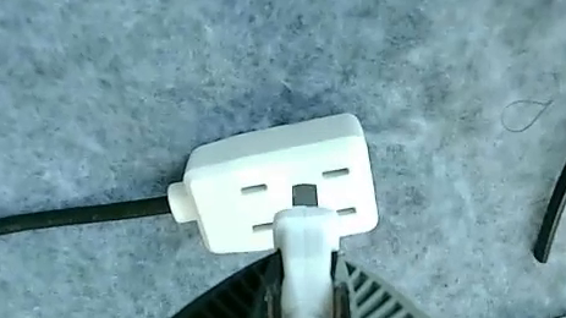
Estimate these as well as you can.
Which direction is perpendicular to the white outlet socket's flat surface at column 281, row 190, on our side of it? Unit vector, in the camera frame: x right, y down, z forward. [0.07, 0.40, -0.92]
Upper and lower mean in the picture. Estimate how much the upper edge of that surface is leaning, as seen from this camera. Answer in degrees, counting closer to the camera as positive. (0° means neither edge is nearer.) 27
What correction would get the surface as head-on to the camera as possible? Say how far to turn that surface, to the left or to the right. Turn it left by 4 degrees
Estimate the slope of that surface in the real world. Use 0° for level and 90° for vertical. 6 degrees
